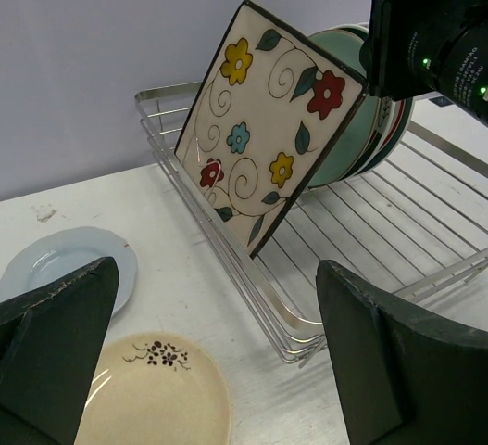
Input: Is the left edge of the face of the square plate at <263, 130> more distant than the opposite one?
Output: Yes
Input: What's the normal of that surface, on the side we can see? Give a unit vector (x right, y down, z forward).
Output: (-0.74, 0.00, -0.67)
